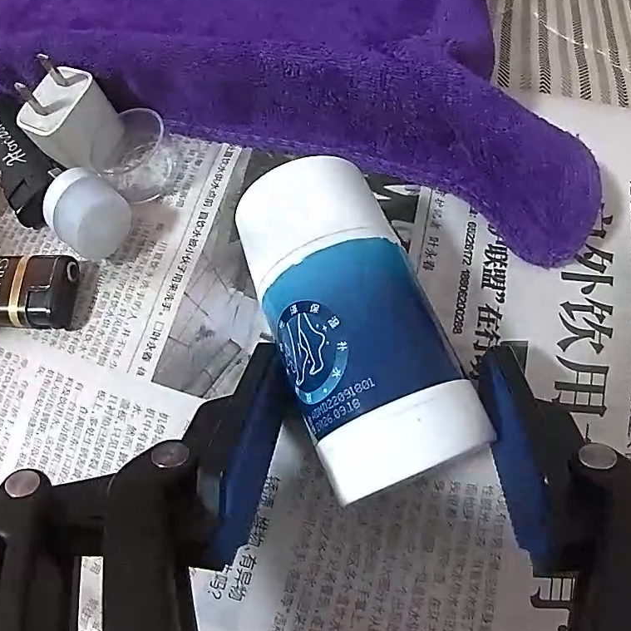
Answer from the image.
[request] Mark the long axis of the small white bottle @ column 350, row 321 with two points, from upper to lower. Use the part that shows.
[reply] column 289, row 162 and column 416, row 477
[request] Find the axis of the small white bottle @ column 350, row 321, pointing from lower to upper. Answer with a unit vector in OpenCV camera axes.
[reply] x=-0.32, y=-0.87, z=0.38
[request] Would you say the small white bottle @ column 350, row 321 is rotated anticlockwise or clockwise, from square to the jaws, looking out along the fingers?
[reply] anticlockwise
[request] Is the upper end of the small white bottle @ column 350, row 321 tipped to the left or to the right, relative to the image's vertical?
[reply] to the left
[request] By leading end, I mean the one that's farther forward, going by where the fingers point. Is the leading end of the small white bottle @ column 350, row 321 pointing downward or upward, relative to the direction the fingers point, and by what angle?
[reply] 44 degrees upward
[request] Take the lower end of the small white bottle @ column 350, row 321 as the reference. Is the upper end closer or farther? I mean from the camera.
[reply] farther
